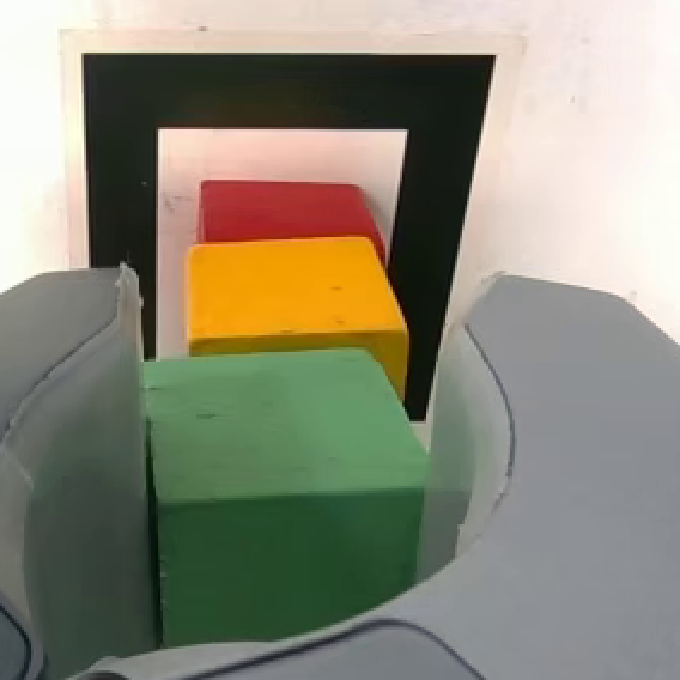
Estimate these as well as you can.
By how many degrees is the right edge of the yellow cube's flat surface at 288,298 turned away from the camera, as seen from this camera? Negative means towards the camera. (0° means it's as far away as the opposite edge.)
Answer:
1
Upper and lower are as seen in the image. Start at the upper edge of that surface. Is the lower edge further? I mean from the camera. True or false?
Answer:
False
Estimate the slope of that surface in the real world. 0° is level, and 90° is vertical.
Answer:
89 degrees
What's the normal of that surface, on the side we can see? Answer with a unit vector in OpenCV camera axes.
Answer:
x=0.04, y=-0.85, z=-0.52
